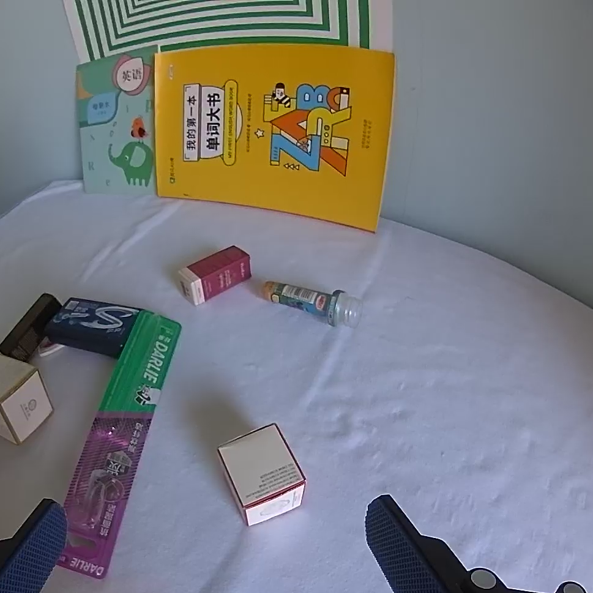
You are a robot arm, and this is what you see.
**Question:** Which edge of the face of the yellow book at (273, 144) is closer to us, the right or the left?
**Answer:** right

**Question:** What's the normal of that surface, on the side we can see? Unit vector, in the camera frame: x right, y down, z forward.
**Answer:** (-0.33, 0.35, -0.88)

